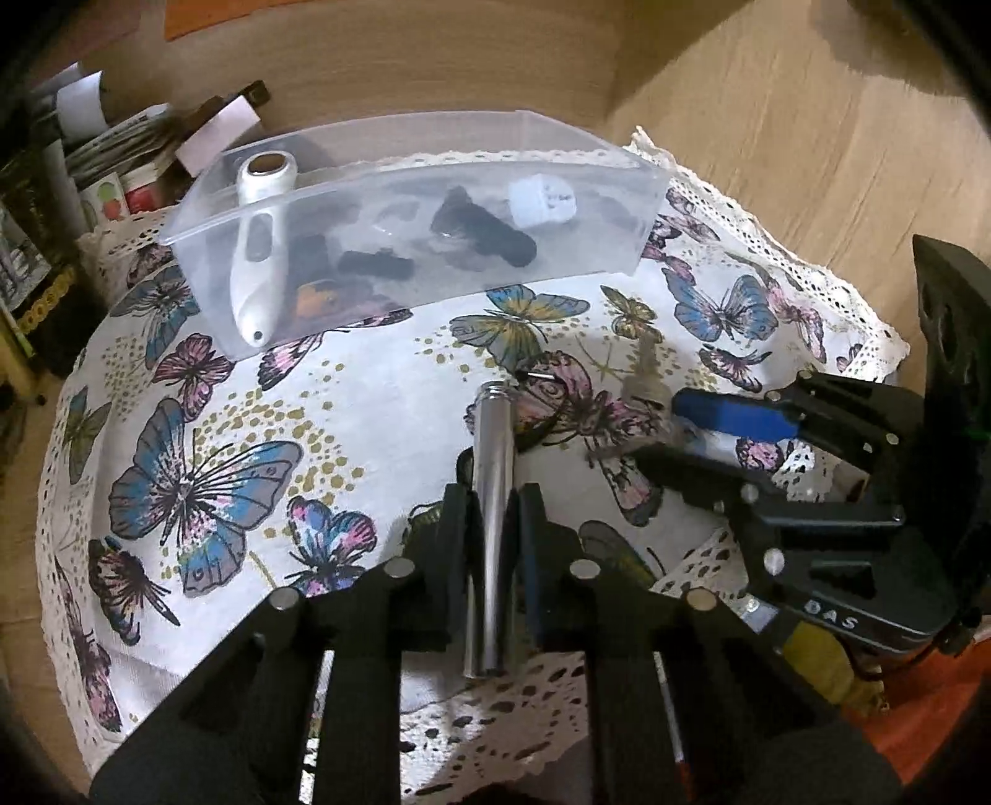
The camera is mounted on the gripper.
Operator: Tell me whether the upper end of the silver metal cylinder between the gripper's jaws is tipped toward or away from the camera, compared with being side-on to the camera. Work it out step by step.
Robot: Ends: upper (497, 381); lower (487, 677)
Axis, lower to upper (right, down, forward): (0.03, -0.84, 0.54)
Result: Away
